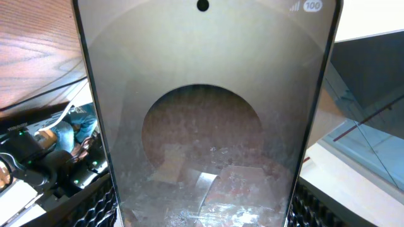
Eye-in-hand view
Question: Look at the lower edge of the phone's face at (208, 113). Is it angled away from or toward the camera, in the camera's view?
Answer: away from the camera

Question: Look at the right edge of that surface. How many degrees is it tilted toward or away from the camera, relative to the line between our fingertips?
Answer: 3 degrees toward the camera

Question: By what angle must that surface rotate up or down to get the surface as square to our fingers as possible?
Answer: turn it 3 degrees down

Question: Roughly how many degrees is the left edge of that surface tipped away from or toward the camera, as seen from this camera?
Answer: 1 degree away from the camera

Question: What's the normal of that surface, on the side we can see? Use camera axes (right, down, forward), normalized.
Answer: [-0.05, 0.39, -0.92]

